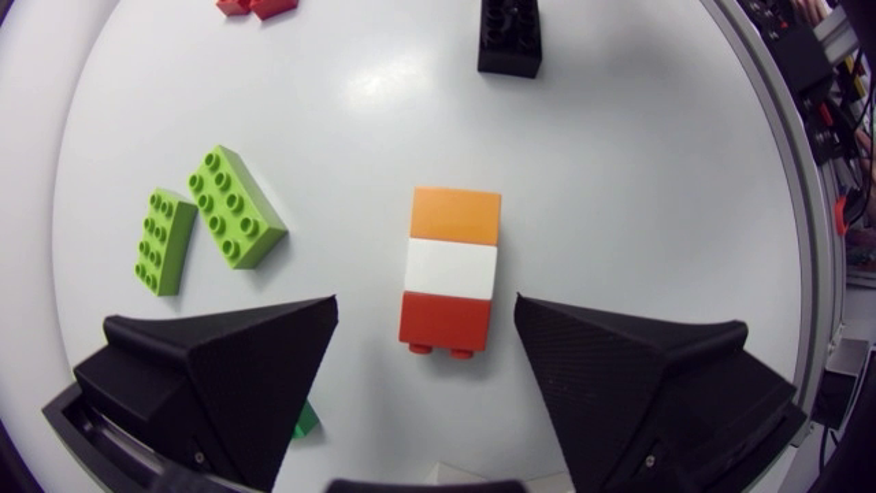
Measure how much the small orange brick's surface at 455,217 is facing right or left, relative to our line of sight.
0°
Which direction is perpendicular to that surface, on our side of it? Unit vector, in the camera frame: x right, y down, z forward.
(-0.06, -0.03, -1.00)
